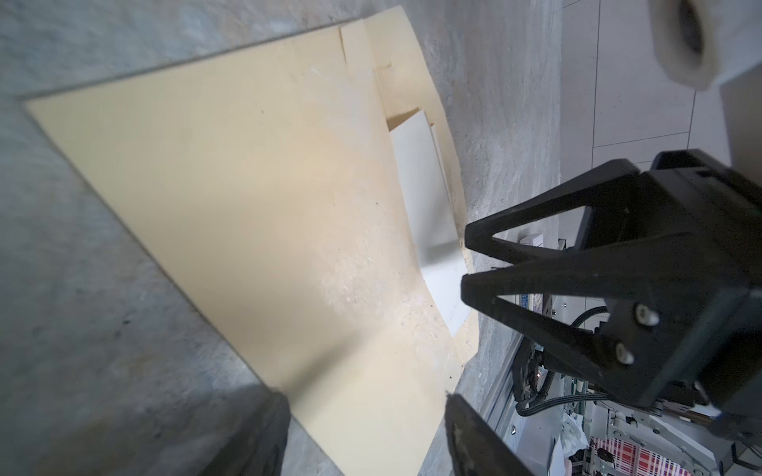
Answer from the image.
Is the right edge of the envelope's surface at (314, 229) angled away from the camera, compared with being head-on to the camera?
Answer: Yes
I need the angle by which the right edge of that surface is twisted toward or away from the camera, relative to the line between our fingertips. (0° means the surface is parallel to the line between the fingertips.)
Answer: Away by 45 degrees
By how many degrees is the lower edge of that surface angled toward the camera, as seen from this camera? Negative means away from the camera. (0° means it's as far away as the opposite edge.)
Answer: 0
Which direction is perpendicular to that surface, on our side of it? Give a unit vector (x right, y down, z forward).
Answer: [0.75, 0.03, -0.66]
